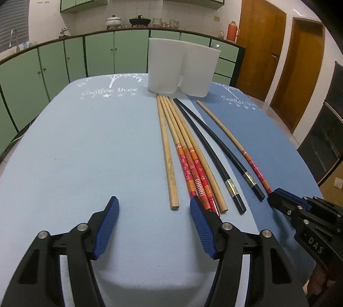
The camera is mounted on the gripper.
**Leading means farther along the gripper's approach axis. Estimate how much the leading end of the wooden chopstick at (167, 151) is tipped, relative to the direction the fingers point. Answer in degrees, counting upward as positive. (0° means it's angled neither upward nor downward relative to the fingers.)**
33

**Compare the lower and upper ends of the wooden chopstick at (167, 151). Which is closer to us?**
lower

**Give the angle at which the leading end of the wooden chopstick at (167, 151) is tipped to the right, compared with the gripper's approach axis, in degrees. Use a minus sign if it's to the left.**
-3

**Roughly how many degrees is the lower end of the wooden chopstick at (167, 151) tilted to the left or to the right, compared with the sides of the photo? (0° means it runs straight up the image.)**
9 degrees right

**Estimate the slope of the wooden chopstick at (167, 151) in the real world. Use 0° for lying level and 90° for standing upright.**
1 degree

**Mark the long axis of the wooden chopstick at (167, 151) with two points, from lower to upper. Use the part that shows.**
(175, 209) and (157, 94)

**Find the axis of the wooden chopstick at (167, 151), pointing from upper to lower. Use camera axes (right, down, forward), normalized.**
[0.13, 0.72, -0.68]

